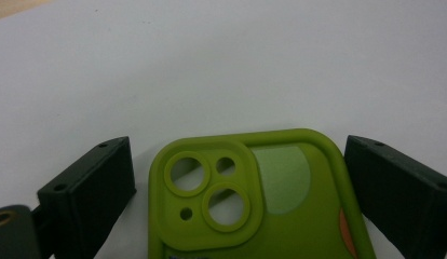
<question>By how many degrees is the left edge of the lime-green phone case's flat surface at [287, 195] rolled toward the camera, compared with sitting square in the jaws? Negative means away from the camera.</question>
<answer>2</answer>
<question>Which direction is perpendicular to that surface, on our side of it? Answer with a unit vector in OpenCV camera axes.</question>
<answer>x=0.05, y=-0.39, z=-0.92</answer>
